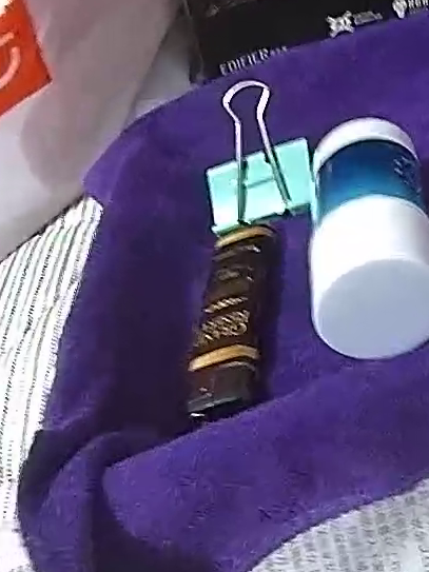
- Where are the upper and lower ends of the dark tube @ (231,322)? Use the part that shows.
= (252,221) and (217,425)
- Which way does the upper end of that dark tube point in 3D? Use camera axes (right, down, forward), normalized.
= (0.14, -0.68, 0.72)
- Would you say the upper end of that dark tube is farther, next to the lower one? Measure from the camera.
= yes
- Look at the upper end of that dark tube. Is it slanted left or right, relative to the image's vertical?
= right
